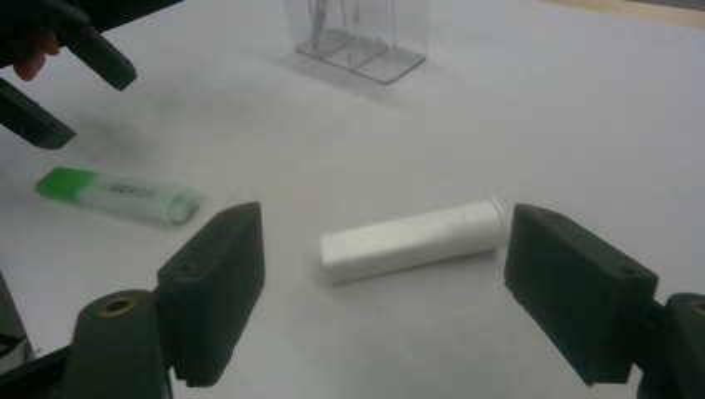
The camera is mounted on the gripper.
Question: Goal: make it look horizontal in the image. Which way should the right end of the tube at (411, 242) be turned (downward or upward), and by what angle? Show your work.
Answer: Ends: right (506, 221); left (321, 261)
Result: turn it downward by 12 degrees

